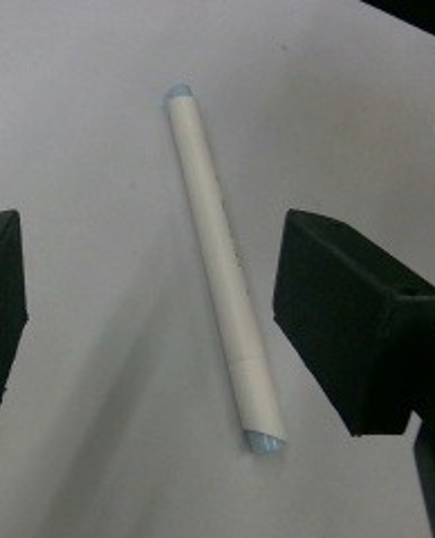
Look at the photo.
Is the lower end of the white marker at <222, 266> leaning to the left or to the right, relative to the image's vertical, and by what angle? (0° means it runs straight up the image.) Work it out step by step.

Ends: lower <268, 452>; upper <177, 85>
Result: 14 degrees right.

